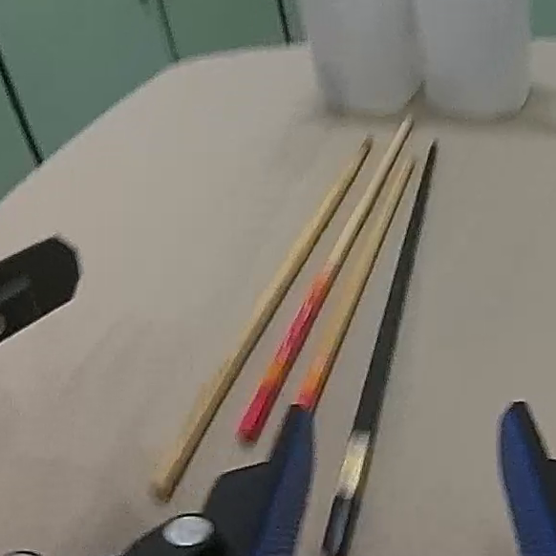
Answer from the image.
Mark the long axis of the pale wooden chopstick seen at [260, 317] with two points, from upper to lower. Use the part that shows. [372, 139] and [157, 498]
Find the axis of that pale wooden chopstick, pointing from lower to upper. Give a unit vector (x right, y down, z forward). [0.40, -0.64, 0.66]
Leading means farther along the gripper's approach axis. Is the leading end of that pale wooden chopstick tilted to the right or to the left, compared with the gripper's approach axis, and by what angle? 16 degrees to the right.
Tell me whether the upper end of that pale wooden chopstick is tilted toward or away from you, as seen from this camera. Away from me.
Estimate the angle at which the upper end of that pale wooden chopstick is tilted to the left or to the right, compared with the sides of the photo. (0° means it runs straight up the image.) 31 degrees to the right.
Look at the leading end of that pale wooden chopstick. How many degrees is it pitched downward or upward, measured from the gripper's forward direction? 25 degrees upward.
